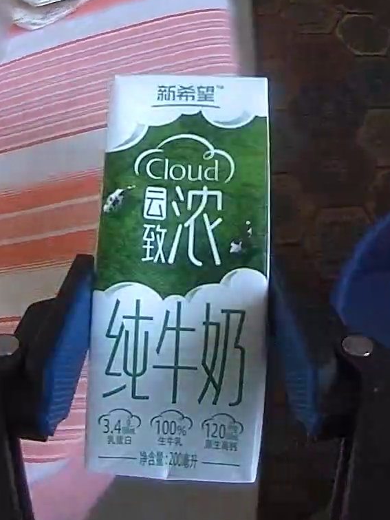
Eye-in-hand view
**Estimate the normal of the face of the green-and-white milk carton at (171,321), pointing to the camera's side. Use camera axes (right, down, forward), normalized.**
x=-0.01, y=-0.01, z=-1.00

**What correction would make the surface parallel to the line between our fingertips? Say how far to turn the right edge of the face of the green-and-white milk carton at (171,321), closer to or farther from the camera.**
Turn it farther from the camera by 3 degrees

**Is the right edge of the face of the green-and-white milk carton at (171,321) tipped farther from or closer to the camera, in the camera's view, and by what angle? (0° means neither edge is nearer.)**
Closer by 4 degrees

